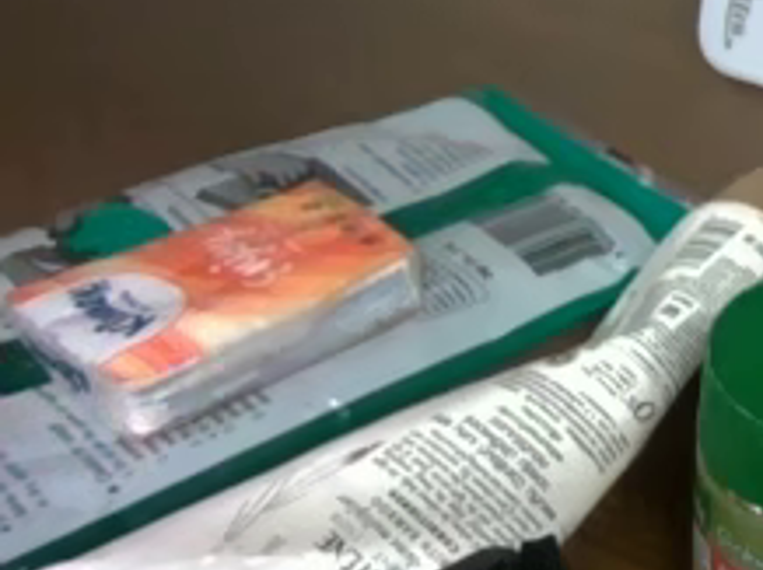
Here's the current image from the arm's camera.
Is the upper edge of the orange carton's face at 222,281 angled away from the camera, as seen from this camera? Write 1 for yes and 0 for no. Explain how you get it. Normal (right, down, forward): x=-0.13, y=-0.78, z=-0.61
Result: 1
